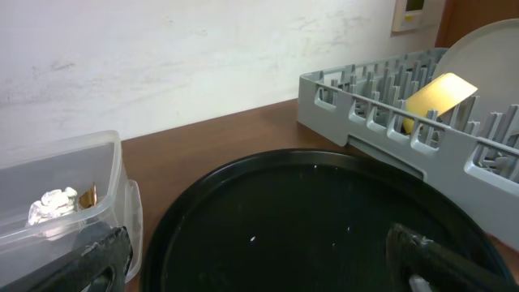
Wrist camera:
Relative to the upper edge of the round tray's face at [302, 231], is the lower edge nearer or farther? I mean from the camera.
nearer
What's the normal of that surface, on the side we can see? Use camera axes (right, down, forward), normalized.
[-0.05, -0.86, -0.50]
